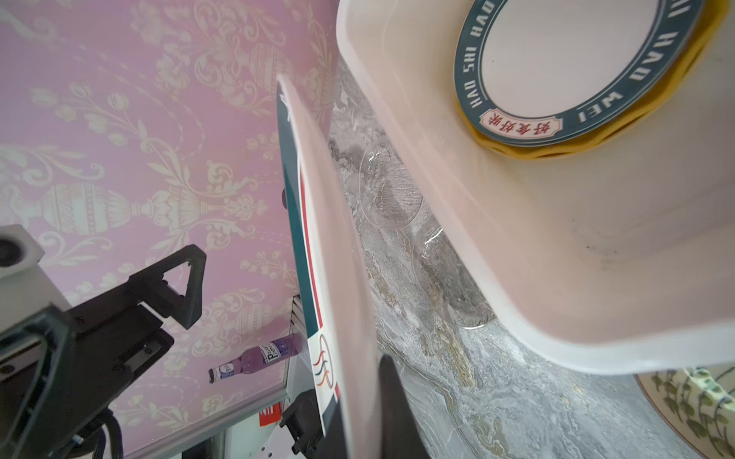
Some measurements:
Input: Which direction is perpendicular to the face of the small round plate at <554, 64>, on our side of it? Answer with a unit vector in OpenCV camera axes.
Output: (-0.75, 0.15, -0.64)
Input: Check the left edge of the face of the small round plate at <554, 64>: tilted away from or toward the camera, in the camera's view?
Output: Away
